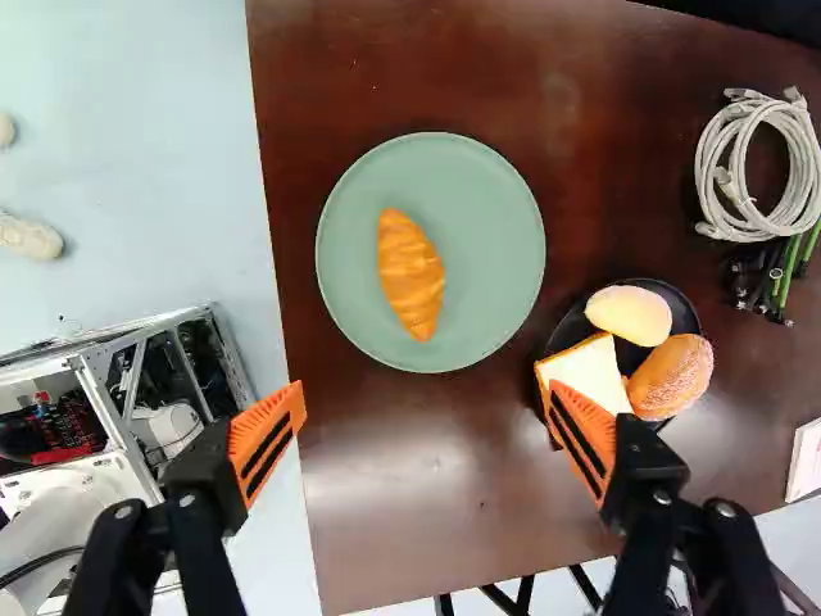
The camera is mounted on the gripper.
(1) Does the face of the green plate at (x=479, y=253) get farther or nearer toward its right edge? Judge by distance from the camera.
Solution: farther
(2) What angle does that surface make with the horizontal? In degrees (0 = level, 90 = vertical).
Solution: 1 degree
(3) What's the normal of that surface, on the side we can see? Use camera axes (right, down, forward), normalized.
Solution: x=0.11, y=0.18, z=-0.98
